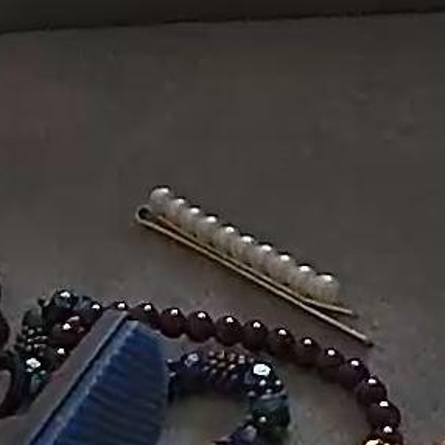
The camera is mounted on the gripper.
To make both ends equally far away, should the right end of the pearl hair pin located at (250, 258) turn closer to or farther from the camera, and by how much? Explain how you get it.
Ends: right (360, 315); left (143, 198)
Axis, left to right (right, down, forward): x=0.66, y=0.34, z=-0.67
Result: Turn it 40 deg farther from the camera.
